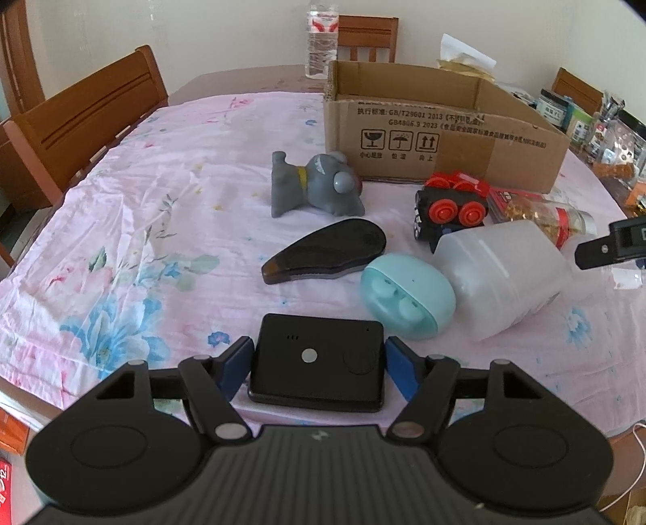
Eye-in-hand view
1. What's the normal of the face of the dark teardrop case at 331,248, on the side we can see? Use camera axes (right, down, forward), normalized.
[0.03, -0.62, -0.78]
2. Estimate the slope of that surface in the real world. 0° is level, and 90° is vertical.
3°
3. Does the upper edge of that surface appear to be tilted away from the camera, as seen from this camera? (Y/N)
Y
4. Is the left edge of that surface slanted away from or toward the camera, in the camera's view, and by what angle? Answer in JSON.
{"direction": "toward", "degrees": 4}
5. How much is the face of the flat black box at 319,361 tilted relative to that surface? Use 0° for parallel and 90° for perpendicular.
4°
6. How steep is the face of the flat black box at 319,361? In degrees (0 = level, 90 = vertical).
4°
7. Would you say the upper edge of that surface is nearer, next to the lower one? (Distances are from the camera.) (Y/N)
N
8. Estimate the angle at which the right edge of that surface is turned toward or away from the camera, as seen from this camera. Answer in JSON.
{"direction": "toward", "degrees": 3}
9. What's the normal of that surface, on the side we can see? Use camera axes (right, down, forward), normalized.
[-0.04, -0.64, -0.76]
